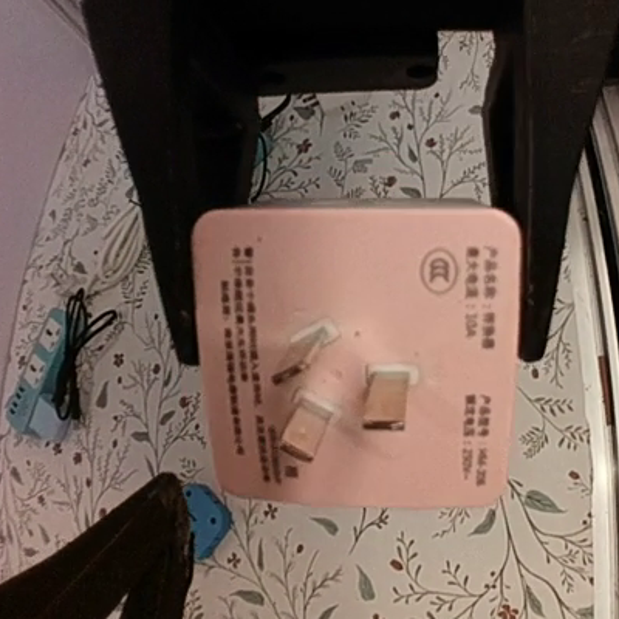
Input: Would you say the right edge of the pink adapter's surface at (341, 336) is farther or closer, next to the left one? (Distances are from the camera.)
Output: closer
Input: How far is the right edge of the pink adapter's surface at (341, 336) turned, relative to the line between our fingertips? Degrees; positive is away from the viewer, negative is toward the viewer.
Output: -2
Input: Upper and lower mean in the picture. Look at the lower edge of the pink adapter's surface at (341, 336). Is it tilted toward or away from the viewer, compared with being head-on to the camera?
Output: away
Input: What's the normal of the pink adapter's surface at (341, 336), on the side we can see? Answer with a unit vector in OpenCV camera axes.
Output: (-0.22, 0.22, -0.95)
